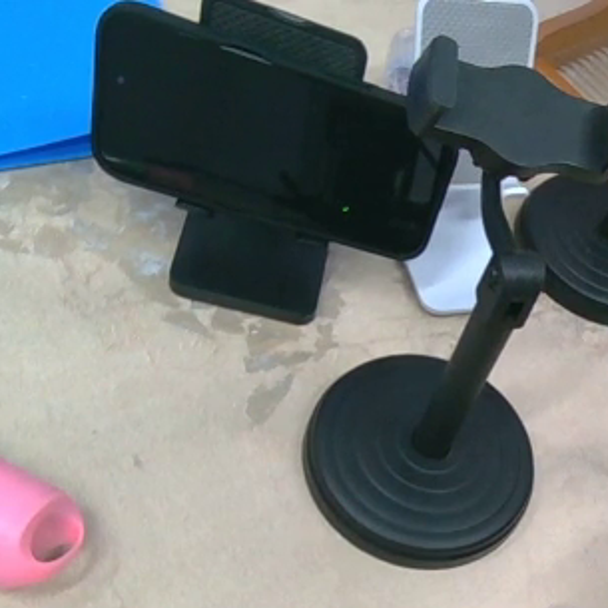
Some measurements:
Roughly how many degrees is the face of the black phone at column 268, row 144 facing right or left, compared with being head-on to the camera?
9° left
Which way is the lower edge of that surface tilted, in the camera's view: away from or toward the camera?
away
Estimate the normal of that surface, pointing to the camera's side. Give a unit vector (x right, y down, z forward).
(-0.10, 0.50, -0.86)
